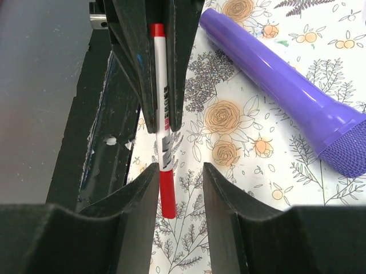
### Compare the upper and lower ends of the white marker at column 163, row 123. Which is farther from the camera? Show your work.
Ends: upper column 159, row 23; lower column 167, row 218
Axis, lower to upper (right, down, forward): [-0.02, -0.96, -0.27]
Result: The lower end.

